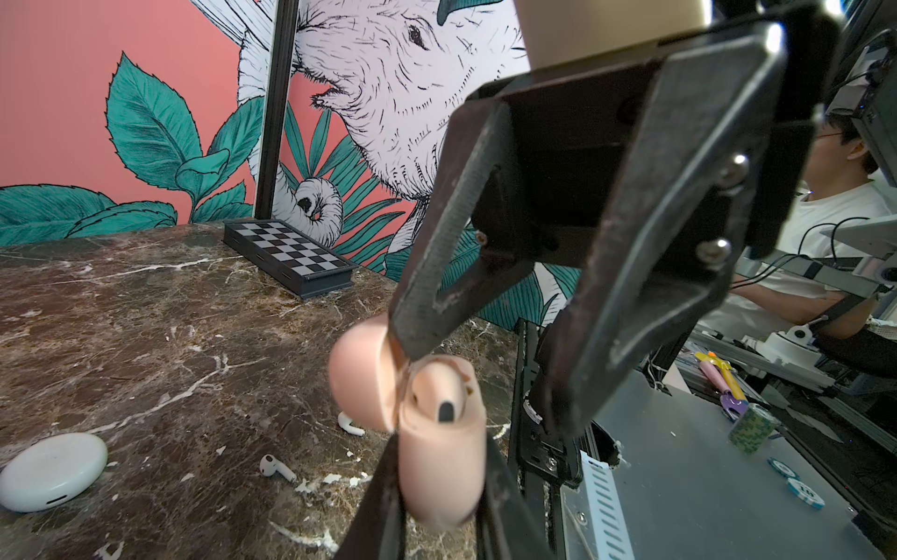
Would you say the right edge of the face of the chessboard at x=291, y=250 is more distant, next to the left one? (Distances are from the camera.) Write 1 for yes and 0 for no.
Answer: 1
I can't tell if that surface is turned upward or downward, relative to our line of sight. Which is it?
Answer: upward
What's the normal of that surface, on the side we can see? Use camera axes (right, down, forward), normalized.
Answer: (0.31, -0.88, -0.35)
